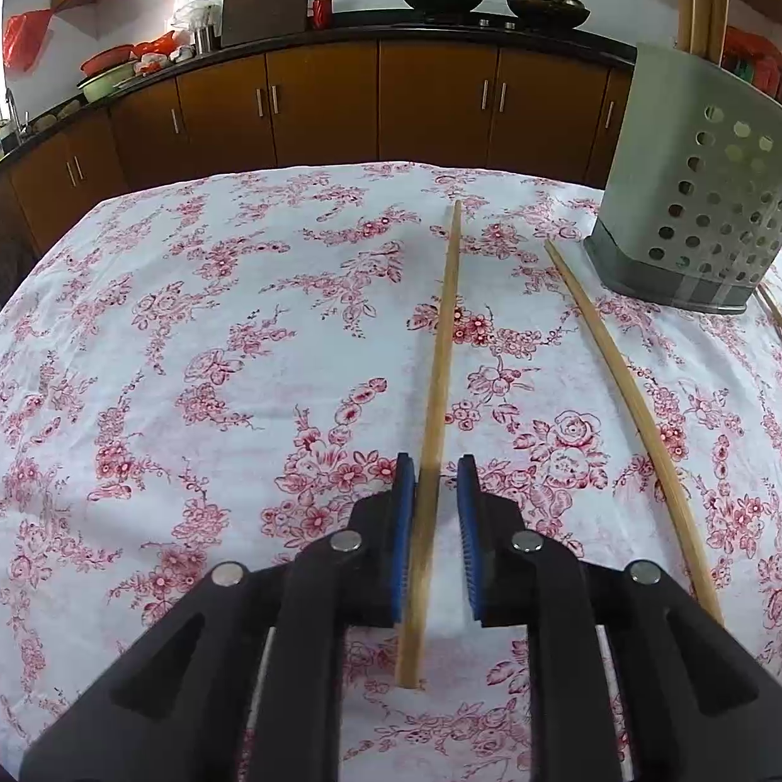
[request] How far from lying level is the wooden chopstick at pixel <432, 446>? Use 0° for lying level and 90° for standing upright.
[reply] 0 degrees
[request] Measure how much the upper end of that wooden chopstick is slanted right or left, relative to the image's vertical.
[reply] 6 degrees right
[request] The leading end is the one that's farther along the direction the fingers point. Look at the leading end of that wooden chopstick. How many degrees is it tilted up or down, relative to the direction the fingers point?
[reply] 36 degrees up
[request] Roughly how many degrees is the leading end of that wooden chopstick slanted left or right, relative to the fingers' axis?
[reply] 7 degrees right
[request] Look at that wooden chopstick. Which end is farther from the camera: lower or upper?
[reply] upper
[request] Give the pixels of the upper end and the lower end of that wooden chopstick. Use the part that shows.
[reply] <458, 201> and <405, 687>
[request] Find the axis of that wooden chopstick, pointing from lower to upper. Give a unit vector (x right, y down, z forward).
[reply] x=0.16, y=-0.80, z=0.58
